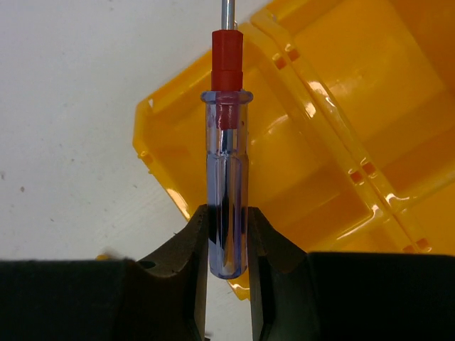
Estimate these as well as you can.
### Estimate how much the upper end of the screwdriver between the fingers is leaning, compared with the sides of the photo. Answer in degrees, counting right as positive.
0

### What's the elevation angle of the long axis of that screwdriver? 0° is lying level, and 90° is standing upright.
4°

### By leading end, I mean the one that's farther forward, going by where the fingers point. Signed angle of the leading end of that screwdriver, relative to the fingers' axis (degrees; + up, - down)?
52

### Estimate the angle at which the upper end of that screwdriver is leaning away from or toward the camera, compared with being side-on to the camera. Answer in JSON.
{"direction": "toward", "degrees": 6}

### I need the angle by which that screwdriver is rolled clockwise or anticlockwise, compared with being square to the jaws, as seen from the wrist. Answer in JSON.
{"direction": "clockwise", "degrees": 1}

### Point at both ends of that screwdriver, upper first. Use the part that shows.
(227, 0) and (227, 278)

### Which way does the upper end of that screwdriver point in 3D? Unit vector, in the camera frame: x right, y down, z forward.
(0.00, -0.98, -0.18)

